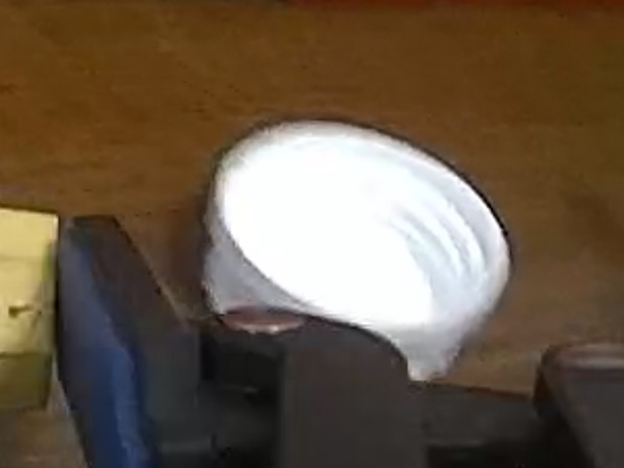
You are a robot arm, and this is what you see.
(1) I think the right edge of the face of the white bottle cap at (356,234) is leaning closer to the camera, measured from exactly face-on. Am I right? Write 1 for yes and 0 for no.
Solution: 0
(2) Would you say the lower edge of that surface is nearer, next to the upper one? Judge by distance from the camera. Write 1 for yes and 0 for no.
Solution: 1
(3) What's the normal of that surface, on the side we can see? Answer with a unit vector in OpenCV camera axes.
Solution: x=0.29, y=-0.71, z=-0.65
